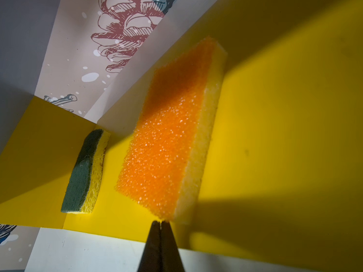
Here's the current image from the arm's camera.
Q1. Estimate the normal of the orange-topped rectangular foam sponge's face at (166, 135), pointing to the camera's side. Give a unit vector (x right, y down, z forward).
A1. x=-0.65, y=-0.36, z=-0.67

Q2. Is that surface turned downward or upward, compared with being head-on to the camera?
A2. Upward.

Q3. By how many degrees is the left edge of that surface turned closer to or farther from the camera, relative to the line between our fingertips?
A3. 47° farther from the camera.

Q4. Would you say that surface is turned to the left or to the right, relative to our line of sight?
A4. To the left.

